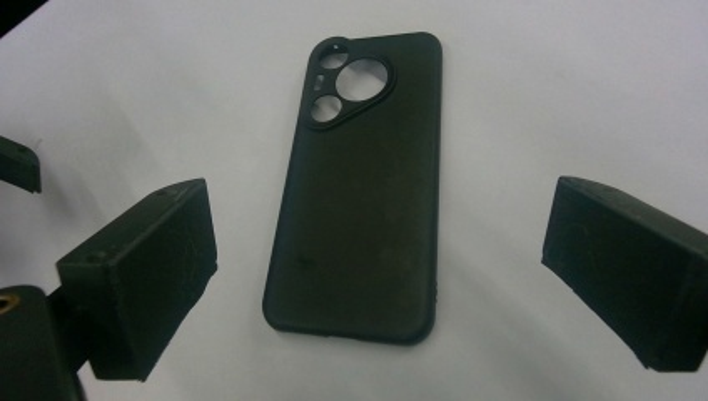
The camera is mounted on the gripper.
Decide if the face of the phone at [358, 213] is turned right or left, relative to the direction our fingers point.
Left.

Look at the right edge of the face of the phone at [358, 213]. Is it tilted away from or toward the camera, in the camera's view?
Toward.

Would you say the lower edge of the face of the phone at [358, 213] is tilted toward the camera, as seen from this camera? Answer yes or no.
Yes.

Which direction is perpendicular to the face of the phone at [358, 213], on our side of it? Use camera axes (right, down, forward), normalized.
x=-0.22, y=-0.37, z=-0.90

